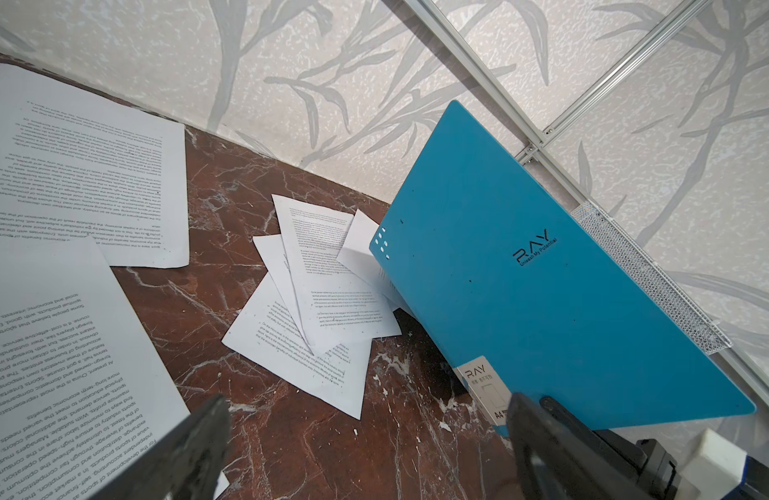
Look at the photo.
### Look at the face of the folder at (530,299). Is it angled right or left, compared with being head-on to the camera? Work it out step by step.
Normal (right, down, forward): (-0.76, 0.25, -0.60)
Result: left

